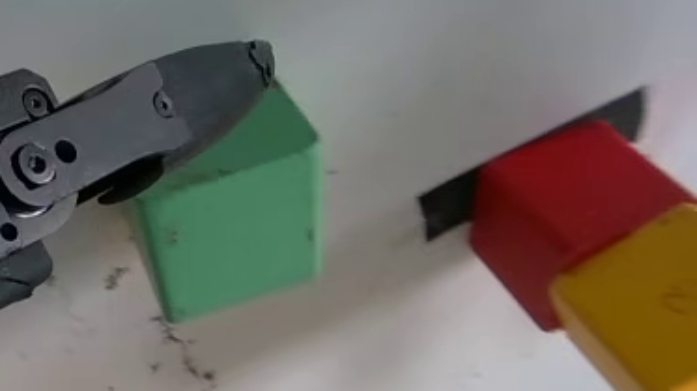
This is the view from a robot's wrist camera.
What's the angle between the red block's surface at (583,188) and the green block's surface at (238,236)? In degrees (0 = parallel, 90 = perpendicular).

90°.

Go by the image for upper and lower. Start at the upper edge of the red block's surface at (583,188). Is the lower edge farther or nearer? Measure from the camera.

Nearer.

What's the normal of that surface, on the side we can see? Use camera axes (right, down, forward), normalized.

[-0.08, -0.71, -0.70]

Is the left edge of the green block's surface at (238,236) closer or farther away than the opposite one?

Closer.

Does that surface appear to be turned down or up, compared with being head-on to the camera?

Down.

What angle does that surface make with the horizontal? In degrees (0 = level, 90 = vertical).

1°.

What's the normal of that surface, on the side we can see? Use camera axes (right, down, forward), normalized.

[0.45, 0.60, -0.66]

